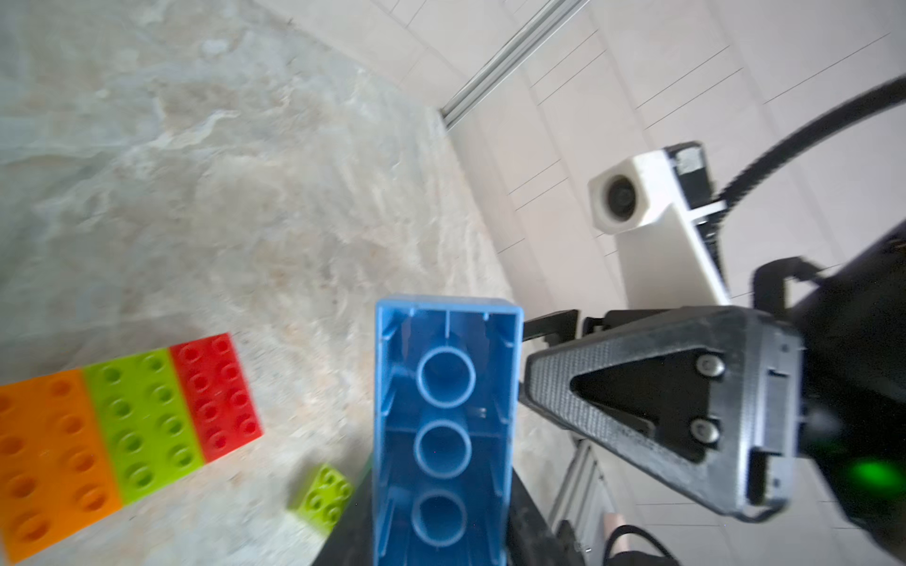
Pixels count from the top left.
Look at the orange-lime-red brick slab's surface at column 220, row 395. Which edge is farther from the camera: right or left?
the right edge
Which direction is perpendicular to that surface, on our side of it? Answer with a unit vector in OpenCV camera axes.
(0.79, -0.33, -0.52)
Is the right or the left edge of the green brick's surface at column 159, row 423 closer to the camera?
the left edge
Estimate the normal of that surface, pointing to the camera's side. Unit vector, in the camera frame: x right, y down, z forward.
(0.83, -0.34, -0.45)
